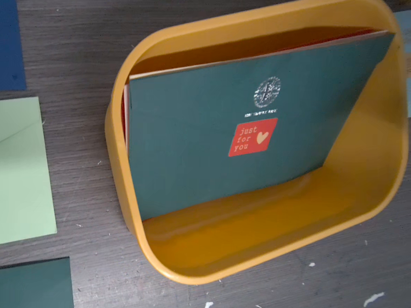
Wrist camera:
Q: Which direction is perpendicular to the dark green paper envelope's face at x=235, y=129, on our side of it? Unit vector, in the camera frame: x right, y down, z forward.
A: [0.64, 0.38, -0.67]
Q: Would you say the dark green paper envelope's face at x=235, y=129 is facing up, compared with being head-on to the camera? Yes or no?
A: No
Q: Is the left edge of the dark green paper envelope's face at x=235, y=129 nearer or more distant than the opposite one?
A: Nearer
